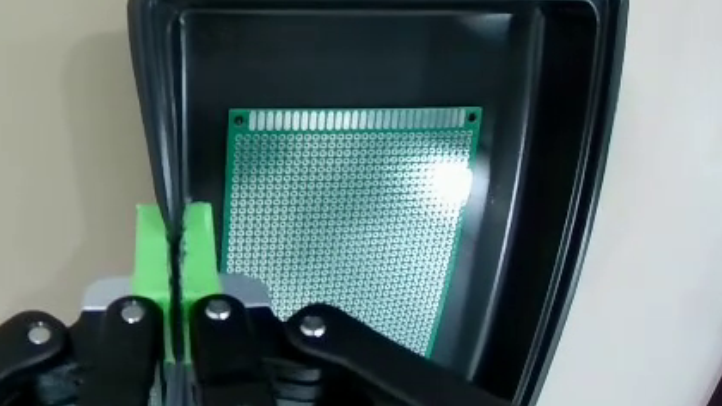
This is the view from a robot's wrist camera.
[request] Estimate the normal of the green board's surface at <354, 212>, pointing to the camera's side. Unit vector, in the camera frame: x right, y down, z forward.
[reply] x=0.35, y=0.42, z=-0.84
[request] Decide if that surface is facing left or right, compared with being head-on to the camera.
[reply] right
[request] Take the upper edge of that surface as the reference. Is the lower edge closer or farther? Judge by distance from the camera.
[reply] farther
